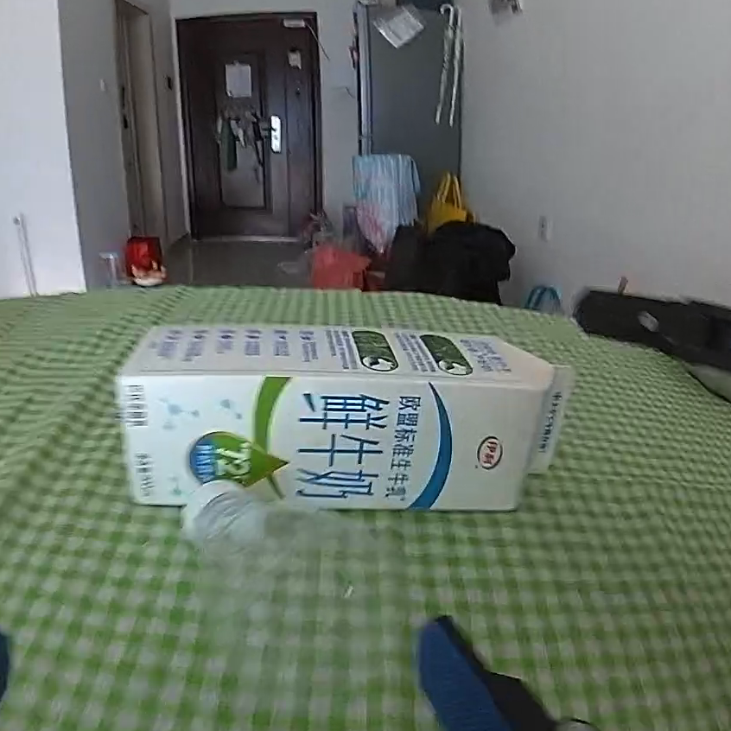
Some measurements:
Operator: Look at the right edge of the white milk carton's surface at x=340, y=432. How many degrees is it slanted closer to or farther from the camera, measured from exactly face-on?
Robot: 7 degrees farther from the camera
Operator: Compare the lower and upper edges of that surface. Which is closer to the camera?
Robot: the upper edge
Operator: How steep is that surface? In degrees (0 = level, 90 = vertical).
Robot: 88 degrees
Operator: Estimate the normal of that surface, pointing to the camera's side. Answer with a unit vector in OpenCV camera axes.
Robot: [0.15, 0.37, -0.92]
